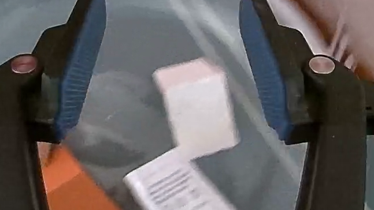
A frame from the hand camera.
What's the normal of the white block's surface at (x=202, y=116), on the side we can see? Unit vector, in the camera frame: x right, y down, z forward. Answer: x=0.17, y=0.32, z=-0.93
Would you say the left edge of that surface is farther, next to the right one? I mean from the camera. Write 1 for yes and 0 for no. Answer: 0
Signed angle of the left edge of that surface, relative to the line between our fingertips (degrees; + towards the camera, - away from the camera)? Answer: 7
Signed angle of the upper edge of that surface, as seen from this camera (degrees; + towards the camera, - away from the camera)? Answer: 21
